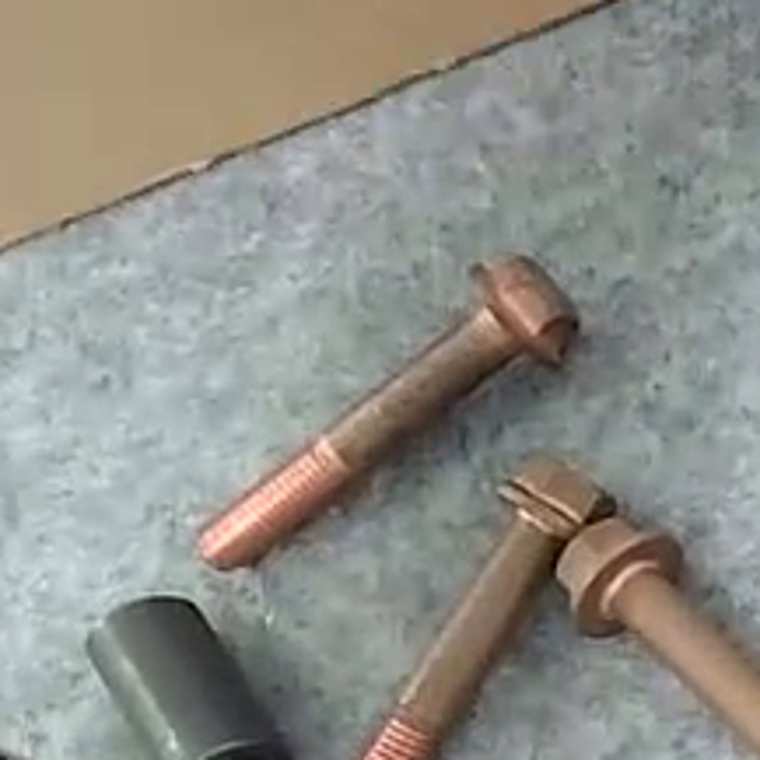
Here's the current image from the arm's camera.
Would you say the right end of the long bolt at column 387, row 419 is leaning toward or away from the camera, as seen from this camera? Toward
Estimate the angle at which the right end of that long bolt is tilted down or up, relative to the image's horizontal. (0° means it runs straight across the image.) Up by 39°
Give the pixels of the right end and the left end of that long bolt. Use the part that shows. column 557, row 284 and column 208, row 562
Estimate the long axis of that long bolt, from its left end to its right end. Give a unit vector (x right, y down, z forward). [0.72, -0.64, -0.28]
